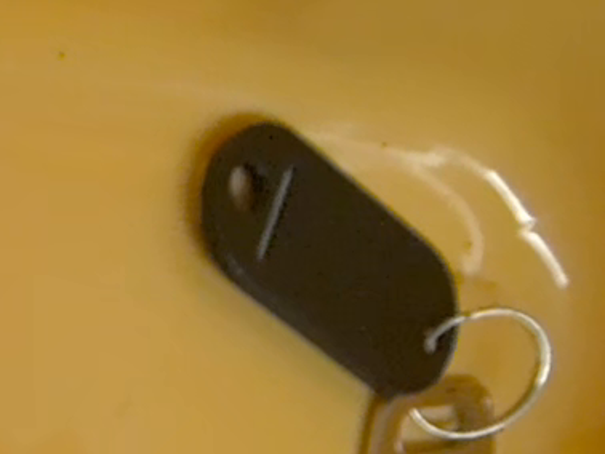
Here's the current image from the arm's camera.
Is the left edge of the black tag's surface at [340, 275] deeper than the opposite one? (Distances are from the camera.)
no

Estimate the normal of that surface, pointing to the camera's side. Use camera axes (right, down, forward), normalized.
(0.69, -0.01, -0.72)

